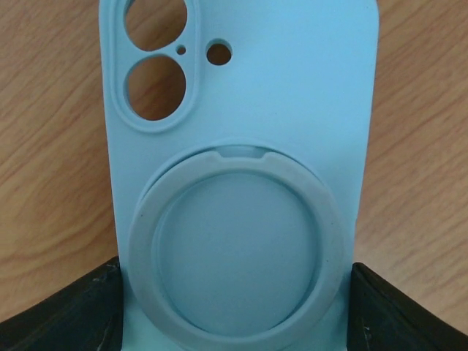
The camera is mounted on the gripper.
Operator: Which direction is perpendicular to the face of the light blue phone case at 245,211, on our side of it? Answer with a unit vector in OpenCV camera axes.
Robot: (0.01, 0.08, -1.00)
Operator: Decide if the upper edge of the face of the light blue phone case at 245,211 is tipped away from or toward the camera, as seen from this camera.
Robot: Toward.
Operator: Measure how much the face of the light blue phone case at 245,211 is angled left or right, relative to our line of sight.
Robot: 3° right.
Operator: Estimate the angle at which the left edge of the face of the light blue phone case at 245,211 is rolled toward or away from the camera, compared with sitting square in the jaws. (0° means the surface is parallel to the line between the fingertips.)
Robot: 2° toward.
